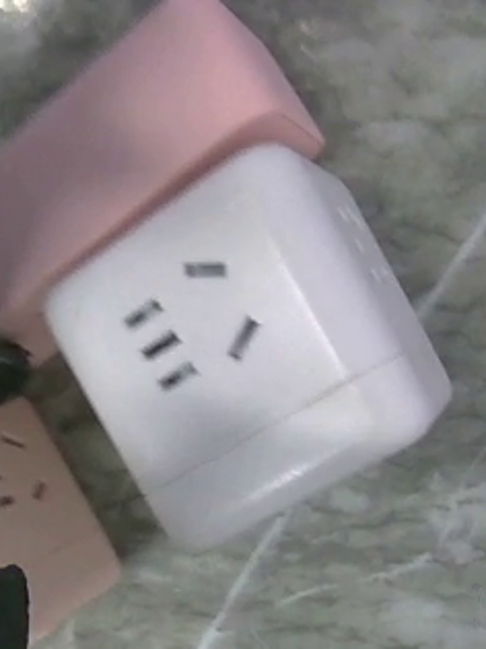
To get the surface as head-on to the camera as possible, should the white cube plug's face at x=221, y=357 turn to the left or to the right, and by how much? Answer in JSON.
{"turn": "right", "degrees": 20}
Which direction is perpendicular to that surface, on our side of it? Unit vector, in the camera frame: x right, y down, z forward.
(-0.32, 0.02, -0.95)
